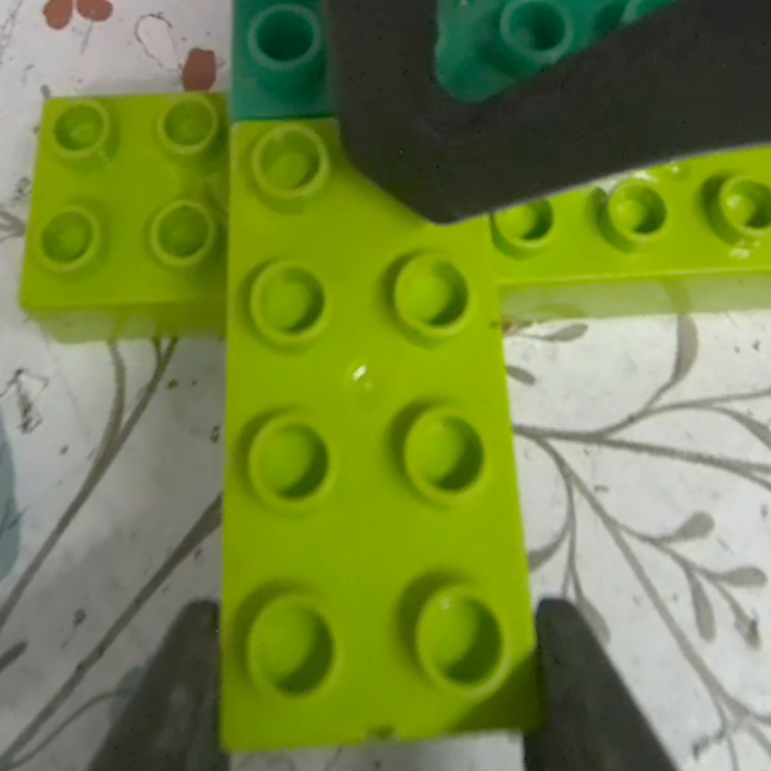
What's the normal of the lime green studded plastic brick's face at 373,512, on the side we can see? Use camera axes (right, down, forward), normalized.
(0.00, -0.19, -0.98)

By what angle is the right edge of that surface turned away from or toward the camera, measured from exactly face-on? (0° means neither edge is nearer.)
Toward by 1 deg.

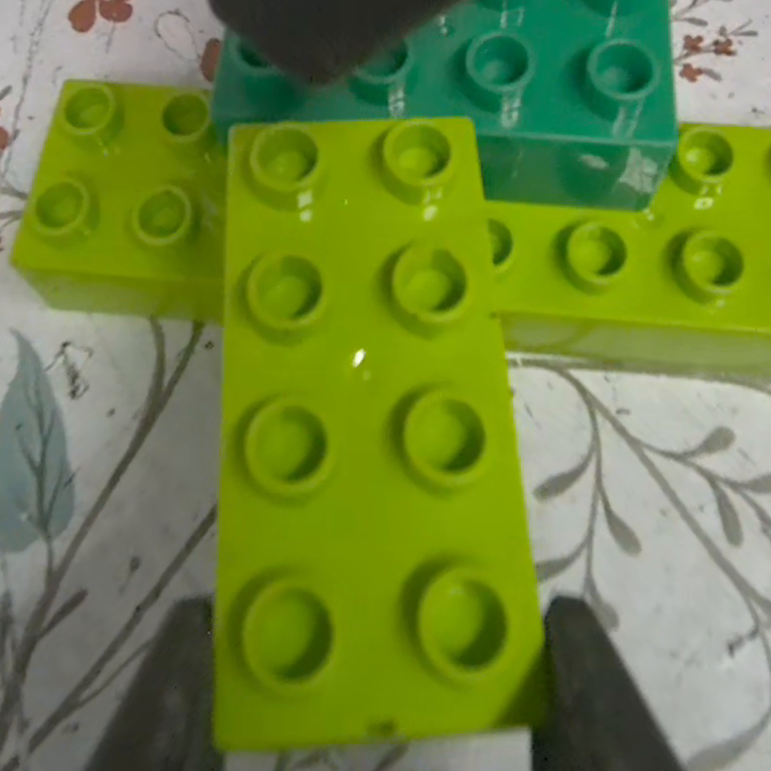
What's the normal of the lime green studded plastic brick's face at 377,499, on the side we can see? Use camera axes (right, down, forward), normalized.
(-0.01, -0.31, -0.95)

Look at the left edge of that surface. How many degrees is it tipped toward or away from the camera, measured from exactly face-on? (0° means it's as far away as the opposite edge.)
Away by 1 deg.

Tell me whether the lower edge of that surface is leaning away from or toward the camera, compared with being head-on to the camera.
Toward.

